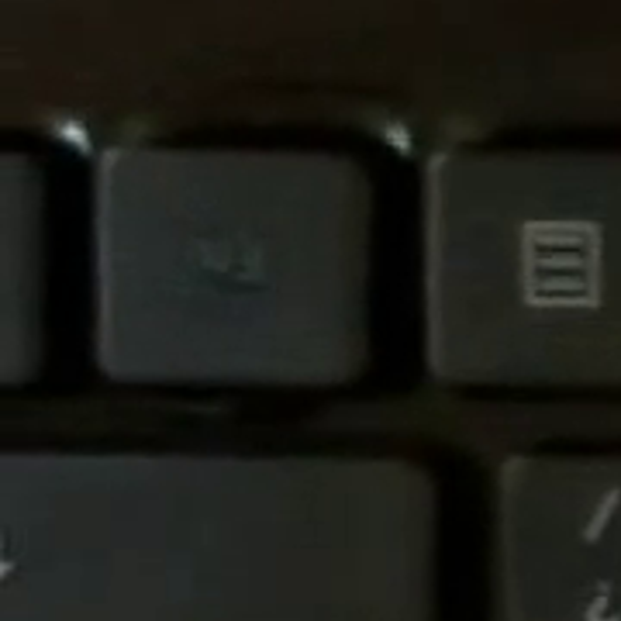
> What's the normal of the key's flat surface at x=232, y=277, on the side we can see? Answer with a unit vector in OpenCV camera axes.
(-0.64, -0.02, -0.77)
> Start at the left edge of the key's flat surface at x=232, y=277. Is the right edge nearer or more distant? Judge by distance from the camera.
Nearer
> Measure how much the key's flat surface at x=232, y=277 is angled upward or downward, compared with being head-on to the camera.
Up by 3°
